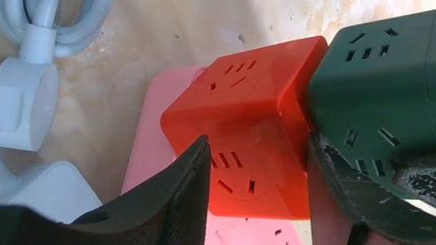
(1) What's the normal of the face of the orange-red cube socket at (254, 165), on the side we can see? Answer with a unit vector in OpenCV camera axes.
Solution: [-0.50, 0.45, -0.74]
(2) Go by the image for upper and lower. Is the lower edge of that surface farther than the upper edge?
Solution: yep
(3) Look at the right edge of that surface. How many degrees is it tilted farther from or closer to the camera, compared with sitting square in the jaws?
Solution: closer by 25°
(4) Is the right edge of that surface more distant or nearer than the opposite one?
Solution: nearer
